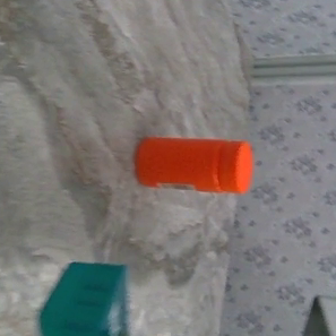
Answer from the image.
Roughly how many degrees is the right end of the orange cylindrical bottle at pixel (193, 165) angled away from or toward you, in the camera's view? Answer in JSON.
{"direction": "toward", "degrees": 24}
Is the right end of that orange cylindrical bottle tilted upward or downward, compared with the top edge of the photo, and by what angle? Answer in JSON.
{"direction": "down", "degrees": 5}
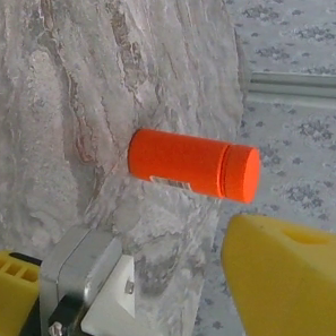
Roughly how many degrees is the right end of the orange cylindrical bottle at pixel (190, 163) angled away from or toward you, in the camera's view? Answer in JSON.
{"direction": "toward", "degrees": 20}
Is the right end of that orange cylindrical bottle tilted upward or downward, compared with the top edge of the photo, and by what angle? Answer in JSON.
{"direction": "down", "degrees": 13}
